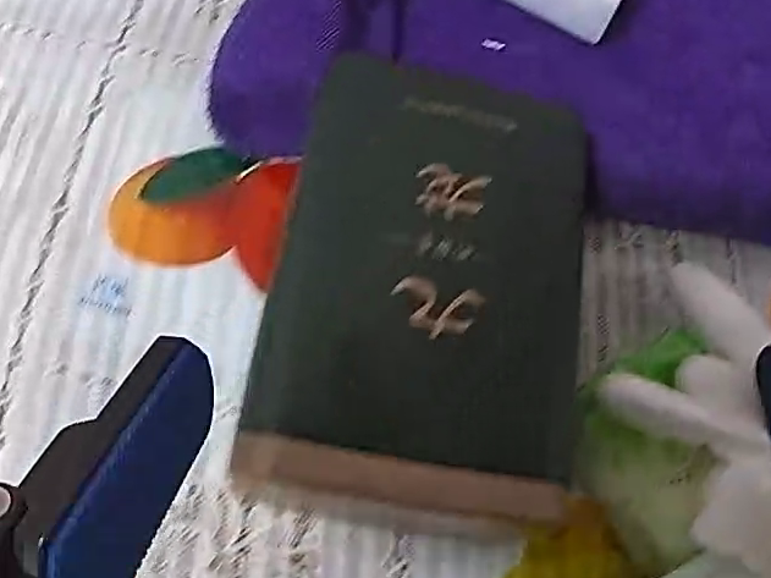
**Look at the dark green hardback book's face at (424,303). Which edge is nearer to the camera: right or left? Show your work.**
Normal (right, down, forward): (0.15, -0.36, -0.92)
Result: left

